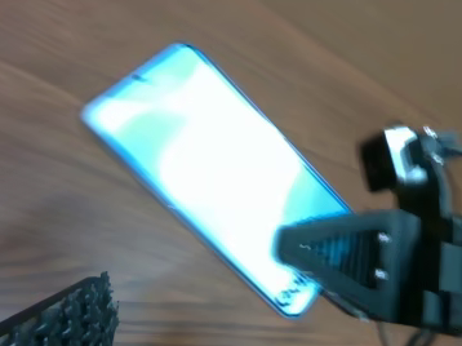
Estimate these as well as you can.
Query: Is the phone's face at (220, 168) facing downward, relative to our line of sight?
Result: No
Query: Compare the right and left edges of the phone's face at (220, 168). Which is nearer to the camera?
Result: Left
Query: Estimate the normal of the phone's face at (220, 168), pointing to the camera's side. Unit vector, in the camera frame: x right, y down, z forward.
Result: [0.28, -0.20, -0.94]
